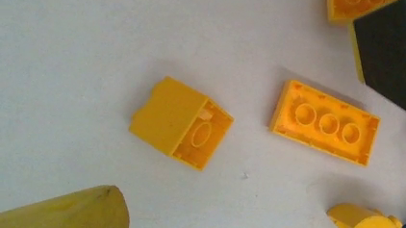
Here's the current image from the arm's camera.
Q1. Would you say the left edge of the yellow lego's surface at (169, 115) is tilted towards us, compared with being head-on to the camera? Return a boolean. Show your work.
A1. Normal (right, down, forward): [-0.48, -0.35, -0.80]
Result: False

